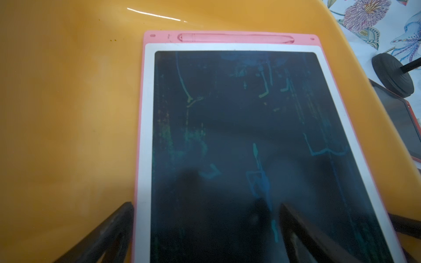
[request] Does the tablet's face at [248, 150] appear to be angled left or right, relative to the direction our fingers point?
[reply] right
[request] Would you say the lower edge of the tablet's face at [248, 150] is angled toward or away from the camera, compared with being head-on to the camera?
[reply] toward the camera
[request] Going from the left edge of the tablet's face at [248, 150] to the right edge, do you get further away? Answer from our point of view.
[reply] yes
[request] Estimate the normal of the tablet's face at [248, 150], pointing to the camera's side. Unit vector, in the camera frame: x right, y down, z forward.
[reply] [0.11, -0.29, -0.95]
